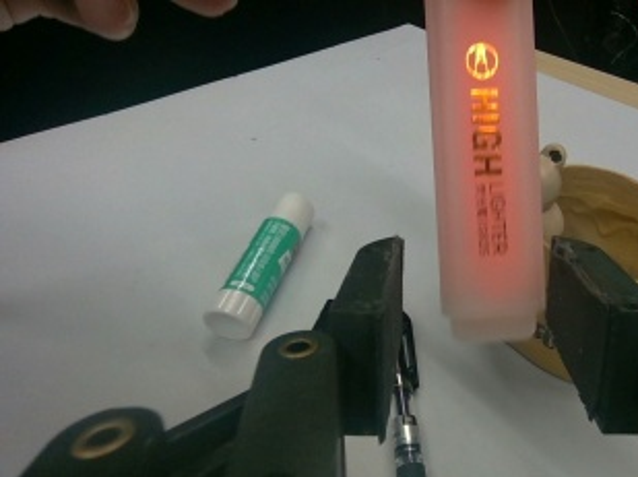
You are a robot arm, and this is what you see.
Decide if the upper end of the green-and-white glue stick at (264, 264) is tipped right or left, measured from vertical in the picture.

right

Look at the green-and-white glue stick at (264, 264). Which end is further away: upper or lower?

the upper end

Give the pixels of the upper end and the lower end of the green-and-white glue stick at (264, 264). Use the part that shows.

(302, 196) and (223, 336)

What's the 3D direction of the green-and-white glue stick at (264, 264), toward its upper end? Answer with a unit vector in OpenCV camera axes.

[0.32, -0.69, 0.65]

